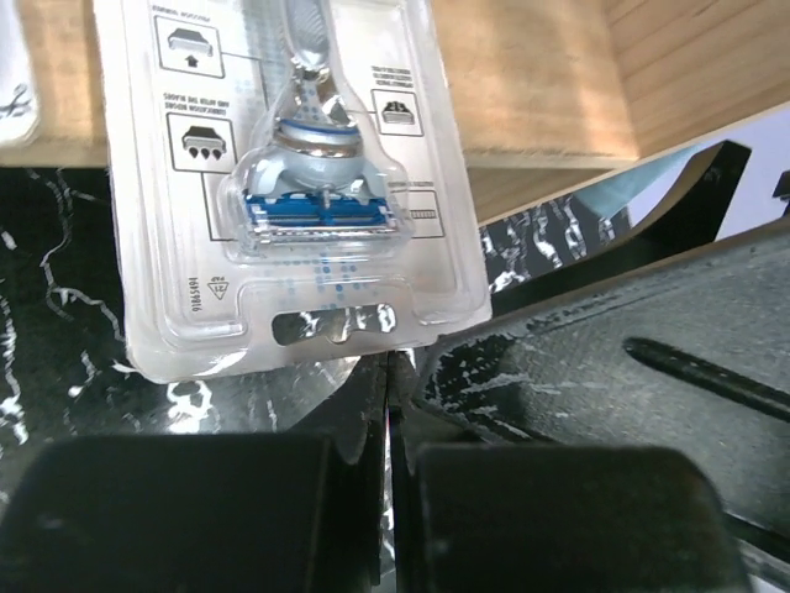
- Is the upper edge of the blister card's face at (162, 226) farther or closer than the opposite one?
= Farther
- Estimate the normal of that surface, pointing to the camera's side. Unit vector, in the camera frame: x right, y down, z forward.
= x=0.48, y=-0.24, z=-0.84
